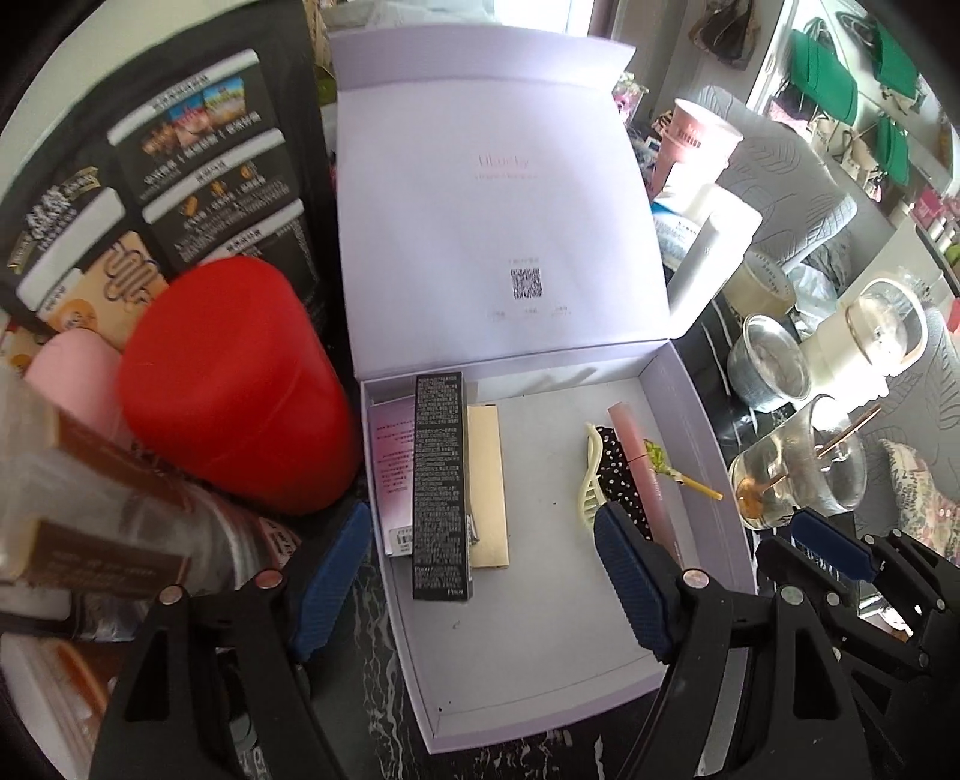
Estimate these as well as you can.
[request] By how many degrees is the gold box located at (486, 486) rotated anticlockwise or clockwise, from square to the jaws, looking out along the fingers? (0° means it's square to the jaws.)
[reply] Anticlockwise by 4 degrees.
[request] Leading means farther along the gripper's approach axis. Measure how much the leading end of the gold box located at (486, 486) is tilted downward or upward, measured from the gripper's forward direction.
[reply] Upward by 49 degrees.
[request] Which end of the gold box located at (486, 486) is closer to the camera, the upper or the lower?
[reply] The lower end.
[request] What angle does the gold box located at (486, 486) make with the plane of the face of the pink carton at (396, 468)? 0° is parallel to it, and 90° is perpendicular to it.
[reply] 3 degrees.
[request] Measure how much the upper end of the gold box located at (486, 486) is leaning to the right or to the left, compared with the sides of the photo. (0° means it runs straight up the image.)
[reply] To the left by 3 degrees.
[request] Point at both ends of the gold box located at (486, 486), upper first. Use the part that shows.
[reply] (481, 405) and (491, 568)
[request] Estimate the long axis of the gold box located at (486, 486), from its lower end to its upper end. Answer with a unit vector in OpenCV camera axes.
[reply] x=-0.05, y=-0.88, z=0.46
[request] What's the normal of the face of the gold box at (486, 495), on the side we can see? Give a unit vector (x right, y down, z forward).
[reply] x=0.14, y=-0.46, z=-0.87
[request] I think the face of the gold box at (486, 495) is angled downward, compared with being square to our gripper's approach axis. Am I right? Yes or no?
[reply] No.
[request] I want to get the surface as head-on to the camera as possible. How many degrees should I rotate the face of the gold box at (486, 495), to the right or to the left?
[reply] Turn it to the left by 9 degrees.
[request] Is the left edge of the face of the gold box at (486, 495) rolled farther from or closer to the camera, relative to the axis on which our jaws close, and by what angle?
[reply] Closer to the camera by 7 degrees.
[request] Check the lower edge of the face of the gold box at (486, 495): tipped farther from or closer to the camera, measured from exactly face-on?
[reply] Closer to the camera.
